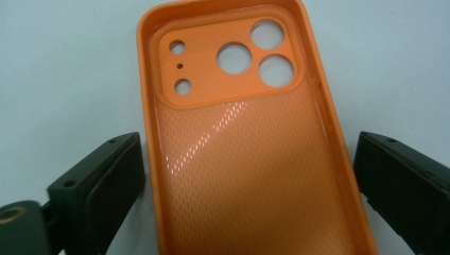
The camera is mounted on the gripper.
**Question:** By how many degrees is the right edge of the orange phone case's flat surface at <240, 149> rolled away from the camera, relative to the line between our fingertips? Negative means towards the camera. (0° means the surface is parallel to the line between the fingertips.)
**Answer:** 1

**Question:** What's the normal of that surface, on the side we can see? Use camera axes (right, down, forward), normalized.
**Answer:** [0.01, -0.22, -0.98]

